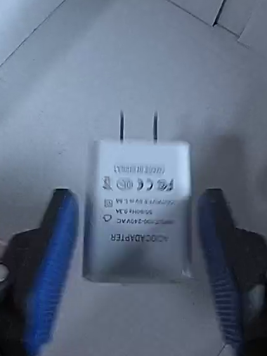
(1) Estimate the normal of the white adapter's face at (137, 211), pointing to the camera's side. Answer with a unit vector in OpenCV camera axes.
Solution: [0.03, -0.13, -0.99]
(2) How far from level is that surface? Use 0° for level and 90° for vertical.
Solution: 6 degrees.
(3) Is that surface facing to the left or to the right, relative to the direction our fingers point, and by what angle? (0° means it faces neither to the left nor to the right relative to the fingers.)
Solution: Right by 2 degrees.
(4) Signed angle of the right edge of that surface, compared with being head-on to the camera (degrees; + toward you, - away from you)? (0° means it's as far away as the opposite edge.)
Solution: -2
